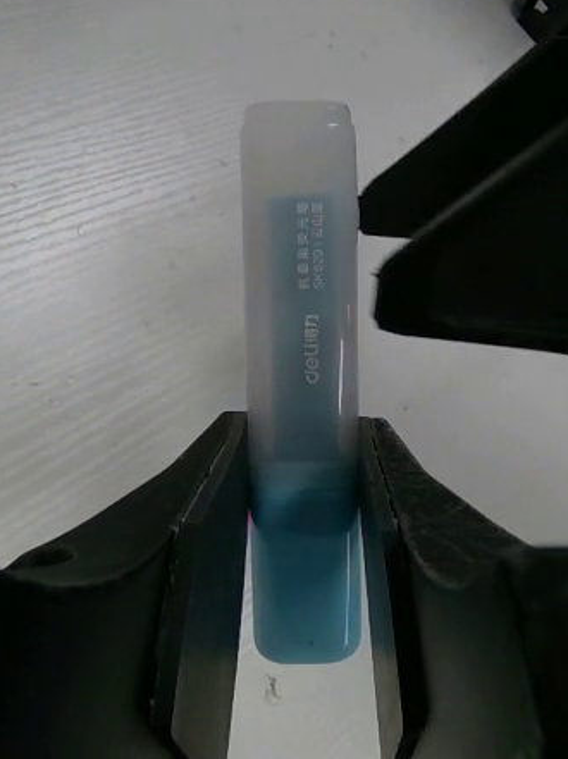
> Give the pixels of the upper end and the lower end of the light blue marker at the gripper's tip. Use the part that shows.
(x=297, y=102) and (x=308, y=662)
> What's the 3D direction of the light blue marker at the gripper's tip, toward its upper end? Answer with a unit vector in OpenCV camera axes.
(-0.02, -0.99, -0.13)
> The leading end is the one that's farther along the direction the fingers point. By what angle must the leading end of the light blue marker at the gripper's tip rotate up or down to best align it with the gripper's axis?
Turn it down by 44°.
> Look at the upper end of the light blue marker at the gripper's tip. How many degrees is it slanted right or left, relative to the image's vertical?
Left by 1°.
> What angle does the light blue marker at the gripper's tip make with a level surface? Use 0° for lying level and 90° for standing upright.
12°.
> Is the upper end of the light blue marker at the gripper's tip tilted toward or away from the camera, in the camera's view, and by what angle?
Toward the camera by 9°.
